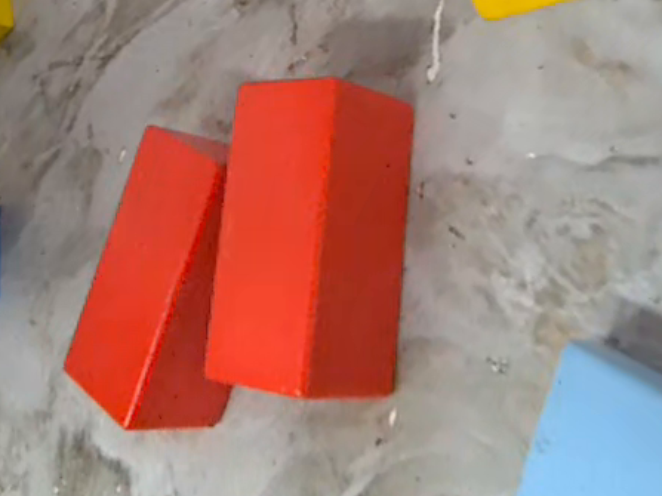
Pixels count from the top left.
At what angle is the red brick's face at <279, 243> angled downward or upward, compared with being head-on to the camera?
Upward by 8 degrees
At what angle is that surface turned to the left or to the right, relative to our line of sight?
To the left by 43 degrees
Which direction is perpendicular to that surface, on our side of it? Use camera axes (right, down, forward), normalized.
(-0.64, -0.10, -0.76)
